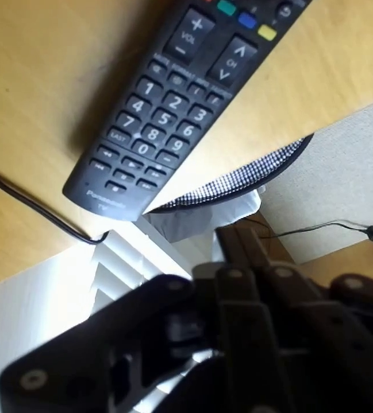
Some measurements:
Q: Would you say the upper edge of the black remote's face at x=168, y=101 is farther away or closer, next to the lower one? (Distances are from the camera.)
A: closer
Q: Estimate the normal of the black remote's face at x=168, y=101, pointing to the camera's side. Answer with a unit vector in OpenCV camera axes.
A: x=0.06, y=0.69, z=-0.72
